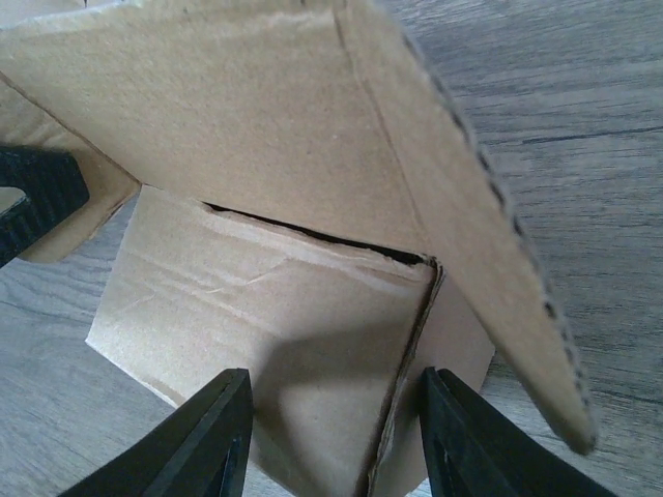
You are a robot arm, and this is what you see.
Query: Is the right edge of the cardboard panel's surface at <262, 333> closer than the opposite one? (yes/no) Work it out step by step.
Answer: Normal (right, down, forward): x=-0.47, y=-0.25, z=-0.85
Result: Yes
